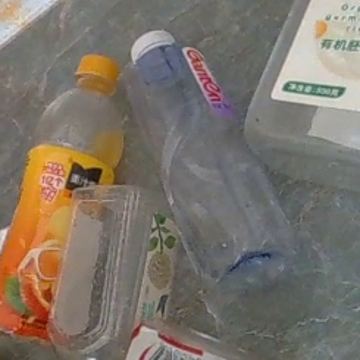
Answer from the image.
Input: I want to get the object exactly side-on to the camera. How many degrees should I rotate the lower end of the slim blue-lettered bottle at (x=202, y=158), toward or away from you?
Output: Turn it away from me by 36 deg.
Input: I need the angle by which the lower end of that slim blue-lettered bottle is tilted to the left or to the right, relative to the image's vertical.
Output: To the right by 23 deg.
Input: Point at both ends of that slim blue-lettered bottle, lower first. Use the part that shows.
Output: (x=256, y=286) and (x=148, y=32)
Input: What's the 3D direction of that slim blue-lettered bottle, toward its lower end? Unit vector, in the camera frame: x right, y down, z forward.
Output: x=0.30, y=0.79, z=-0.54
